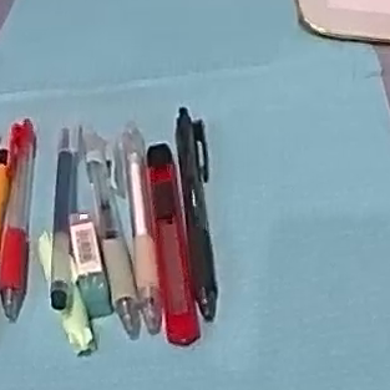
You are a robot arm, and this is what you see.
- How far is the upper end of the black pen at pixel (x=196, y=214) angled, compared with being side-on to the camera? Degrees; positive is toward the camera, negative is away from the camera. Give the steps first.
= Ends: upper (x=187, y=107); lower (x=207, y=321)
Axis, lower to upper (right, down, forward): [-0.06, -0.69, 0.72]
Result: -46
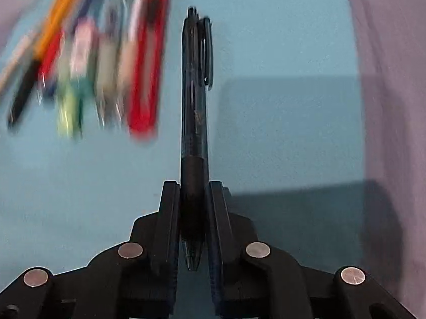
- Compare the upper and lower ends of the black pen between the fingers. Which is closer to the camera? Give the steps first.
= Ends: lower (x=191, y=270); upper (x=197, y=7)
Axis, upper to lower (right, down, forward): [0.00, 0.92, -0.39]
Result: The lower end
